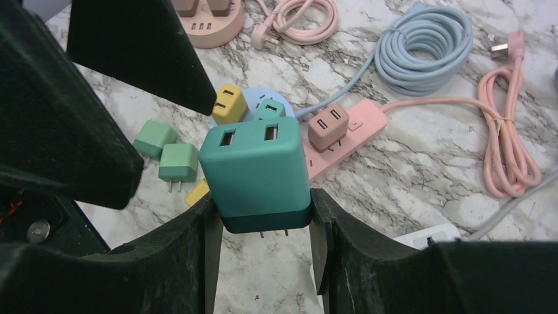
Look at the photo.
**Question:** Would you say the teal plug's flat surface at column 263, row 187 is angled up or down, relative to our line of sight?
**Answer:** Down.

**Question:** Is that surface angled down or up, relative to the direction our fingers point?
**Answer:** Up.

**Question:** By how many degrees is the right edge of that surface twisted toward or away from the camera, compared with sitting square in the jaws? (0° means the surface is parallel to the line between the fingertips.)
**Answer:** Toward the camera by 1 deg.

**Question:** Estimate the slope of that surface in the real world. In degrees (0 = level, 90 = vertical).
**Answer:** 57 deg.

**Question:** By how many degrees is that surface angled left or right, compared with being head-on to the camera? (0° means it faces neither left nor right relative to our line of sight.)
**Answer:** Left by 3 deg.

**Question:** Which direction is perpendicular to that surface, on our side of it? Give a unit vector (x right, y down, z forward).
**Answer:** (0.00, 0.60, -0.80)

